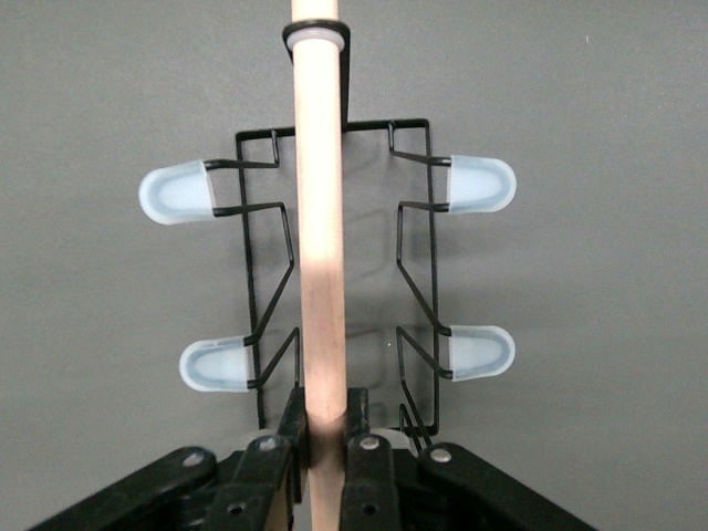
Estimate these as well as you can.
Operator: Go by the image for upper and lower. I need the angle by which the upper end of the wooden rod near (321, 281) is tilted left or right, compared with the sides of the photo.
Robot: 1° left
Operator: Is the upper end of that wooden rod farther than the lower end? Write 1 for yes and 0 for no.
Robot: 0
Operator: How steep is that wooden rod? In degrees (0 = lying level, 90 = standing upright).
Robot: 0°
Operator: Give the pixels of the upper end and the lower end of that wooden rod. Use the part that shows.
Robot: (317, 39) and (327, 530)
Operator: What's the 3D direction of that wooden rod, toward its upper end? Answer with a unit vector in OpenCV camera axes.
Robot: [-0.01, -0.99, -0.12]
